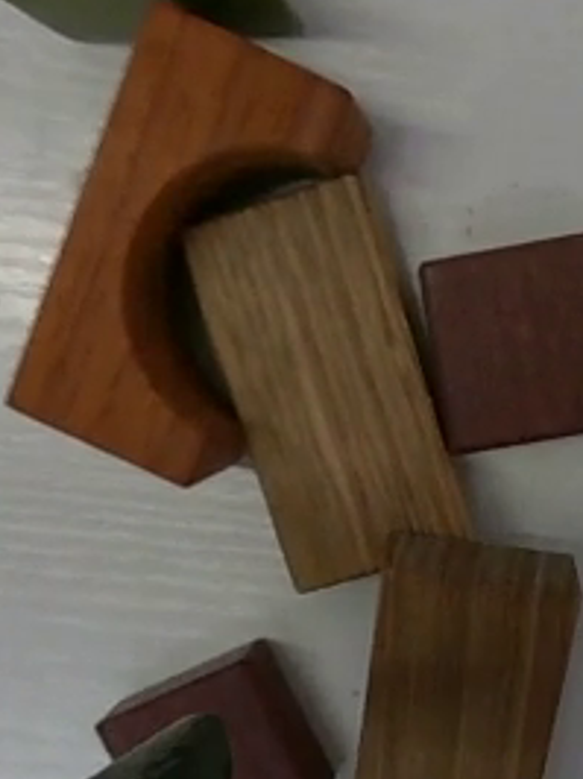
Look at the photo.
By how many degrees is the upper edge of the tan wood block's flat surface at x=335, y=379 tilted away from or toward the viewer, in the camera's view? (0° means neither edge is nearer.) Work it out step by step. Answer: Normal (right, down, forward): [-0.14, 0.08, -0.99]
Result: 4 degrees toward
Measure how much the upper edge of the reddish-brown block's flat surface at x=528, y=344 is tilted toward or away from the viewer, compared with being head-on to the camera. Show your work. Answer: Normal (right, down, forward): [-0.17, 0.07, -0.98]
Result: 2 degrees toward
